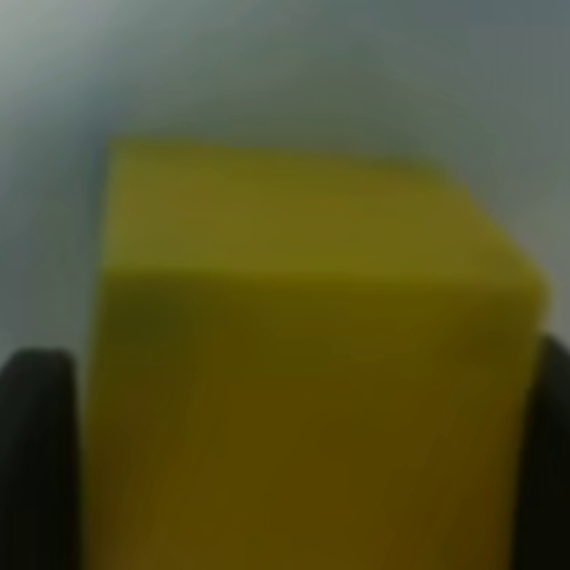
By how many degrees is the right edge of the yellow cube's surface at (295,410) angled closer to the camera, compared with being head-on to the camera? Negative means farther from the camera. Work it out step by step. Normal (right, down, forward): [0.10, 0.37, -0.92]
Result: -7
